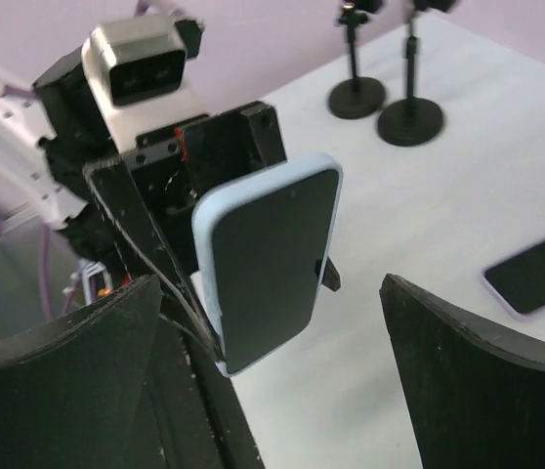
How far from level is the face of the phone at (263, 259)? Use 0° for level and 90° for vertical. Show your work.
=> Normal (right, down, forward): (0.56, 0.58, -0.59)
Up: (-0.26, -0.58, -0.77)
Result: 88 deg
